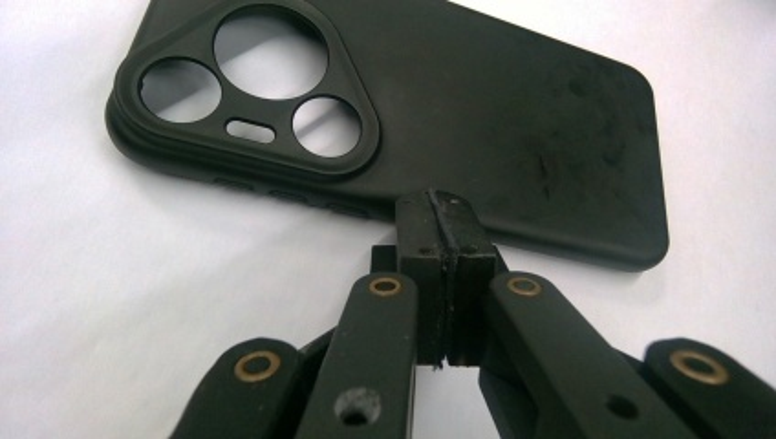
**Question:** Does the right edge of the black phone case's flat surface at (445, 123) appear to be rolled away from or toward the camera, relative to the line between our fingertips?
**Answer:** away from the camera

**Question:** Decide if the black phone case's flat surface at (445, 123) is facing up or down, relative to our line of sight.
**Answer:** up

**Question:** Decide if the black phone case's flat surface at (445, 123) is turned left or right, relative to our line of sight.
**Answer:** right

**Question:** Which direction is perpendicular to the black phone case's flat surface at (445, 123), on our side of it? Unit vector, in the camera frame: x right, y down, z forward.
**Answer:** [0.26, -0.27, -0.92]

